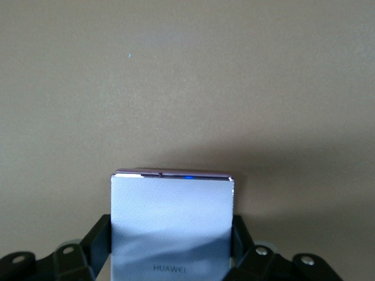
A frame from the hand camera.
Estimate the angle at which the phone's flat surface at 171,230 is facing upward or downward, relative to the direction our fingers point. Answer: 4 degrees upward
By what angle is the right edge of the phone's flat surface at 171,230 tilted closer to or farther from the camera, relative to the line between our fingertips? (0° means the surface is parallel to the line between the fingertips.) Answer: 2 degrees closer to the camera
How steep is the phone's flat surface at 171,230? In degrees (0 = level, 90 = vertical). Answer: 5 degrees
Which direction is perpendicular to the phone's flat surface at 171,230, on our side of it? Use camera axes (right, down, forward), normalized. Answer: [-0.03, 0.04, -1.00]
